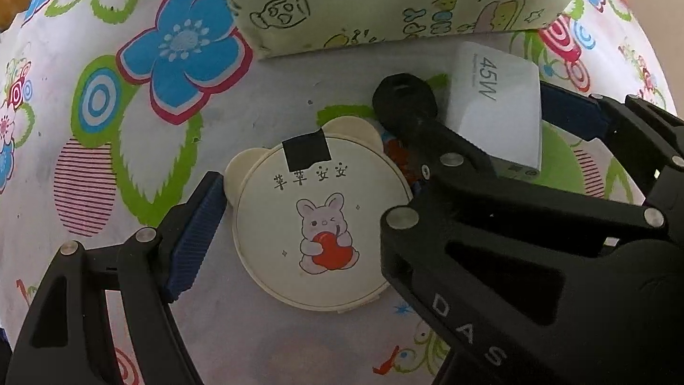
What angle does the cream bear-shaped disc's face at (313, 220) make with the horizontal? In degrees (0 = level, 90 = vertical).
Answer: 0 degrees.
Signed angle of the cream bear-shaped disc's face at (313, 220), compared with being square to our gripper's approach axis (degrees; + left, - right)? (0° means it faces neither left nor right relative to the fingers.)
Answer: 2
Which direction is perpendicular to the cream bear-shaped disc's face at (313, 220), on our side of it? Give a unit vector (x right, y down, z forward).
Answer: x=0.07, y=-0.09, z=-0.99
